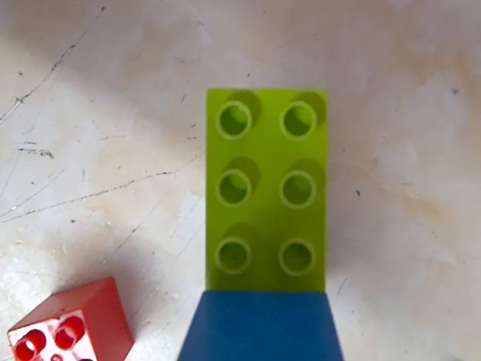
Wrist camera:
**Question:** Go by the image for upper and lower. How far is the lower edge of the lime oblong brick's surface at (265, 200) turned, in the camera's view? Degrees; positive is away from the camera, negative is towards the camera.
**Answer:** 7

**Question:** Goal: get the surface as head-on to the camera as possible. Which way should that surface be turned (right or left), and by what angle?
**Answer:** turn it right by 1°

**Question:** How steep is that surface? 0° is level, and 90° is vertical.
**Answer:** 2°

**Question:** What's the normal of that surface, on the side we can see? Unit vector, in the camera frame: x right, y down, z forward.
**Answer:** x=-0.06, y=0.08, z=-1.00

